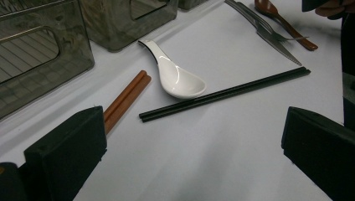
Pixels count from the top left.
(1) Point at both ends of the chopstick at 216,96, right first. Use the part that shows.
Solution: 309,69 and 140,119
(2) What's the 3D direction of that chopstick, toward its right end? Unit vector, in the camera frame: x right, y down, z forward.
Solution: x=0.90, y=-0.25, z=0.35
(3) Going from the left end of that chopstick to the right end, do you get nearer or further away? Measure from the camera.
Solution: further away
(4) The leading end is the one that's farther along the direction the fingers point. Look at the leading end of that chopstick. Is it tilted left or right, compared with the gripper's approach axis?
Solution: right
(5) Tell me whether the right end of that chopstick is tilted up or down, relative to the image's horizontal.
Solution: up
